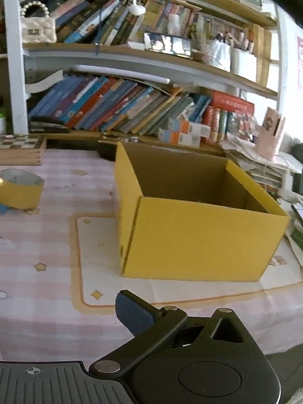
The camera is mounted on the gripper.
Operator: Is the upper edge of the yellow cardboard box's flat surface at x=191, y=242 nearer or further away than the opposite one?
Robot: nearer
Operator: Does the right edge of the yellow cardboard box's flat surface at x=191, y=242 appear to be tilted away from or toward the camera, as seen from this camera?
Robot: away
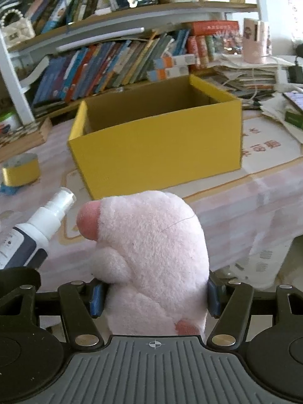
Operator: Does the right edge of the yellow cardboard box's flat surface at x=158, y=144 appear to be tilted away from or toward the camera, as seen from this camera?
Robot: away
